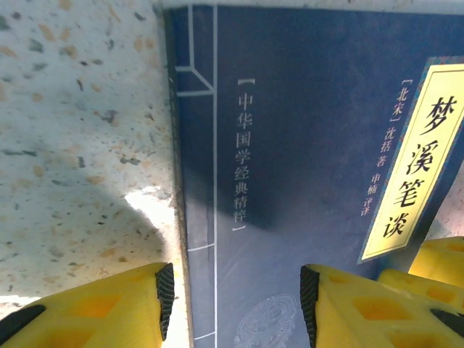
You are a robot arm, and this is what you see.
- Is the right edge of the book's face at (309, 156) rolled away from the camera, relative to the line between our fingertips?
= Yes
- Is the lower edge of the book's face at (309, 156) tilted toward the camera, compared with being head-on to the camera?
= No
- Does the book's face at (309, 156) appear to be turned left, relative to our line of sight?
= No
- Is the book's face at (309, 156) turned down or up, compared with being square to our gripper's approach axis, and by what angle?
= 2 degrees down
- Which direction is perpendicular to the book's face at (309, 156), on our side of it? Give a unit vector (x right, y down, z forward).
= (0.37, 0.45, -0.81)
